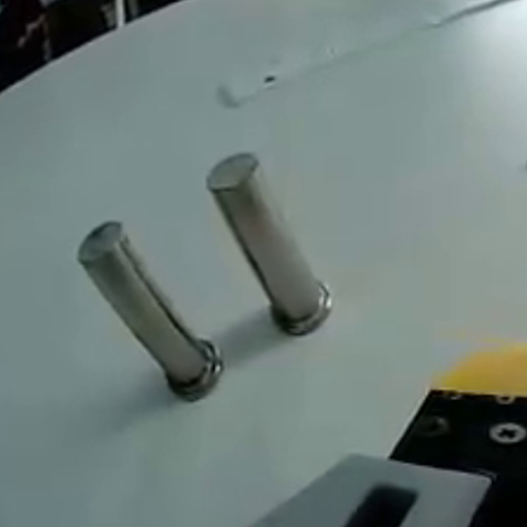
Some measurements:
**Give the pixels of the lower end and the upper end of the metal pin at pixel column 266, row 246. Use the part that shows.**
column 318, row 327 and column 221, row 161

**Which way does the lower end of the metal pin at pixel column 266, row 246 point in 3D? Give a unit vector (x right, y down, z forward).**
(0.43, 0.68, 0.60)

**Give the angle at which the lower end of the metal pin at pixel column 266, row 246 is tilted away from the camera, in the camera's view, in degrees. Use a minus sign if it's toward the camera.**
37

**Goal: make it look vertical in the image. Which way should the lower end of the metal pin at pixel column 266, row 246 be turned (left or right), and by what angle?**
turn it left by 30°

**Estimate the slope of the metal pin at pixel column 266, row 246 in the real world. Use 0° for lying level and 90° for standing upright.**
87°

